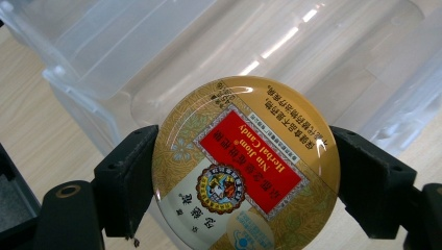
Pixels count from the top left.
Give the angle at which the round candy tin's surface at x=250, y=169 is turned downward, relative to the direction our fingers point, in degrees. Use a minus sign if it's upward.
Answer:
-22
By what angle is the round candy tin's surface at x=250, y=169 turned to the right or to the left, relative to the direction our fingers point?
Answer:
To the left by 2 deg
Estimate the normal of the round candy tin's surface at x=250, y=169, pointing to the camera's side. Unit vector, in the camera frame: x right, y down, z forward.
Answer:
[-0.04, -0.07, -1.00]
